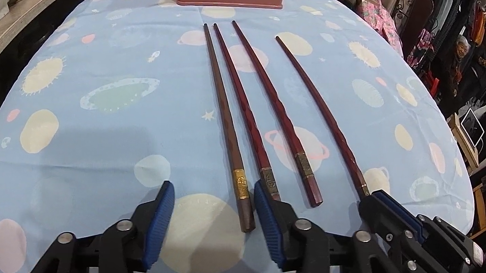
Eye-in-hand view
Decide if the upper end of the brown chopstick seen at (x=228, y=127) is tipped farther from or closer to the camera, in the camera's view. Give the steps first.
Ends: upper (x=204, y=24); lower (x=249, y=231)
Axis, lower to upper (right, down, forward): (-0.21, -0.83, 0.52)
Result: Farther.
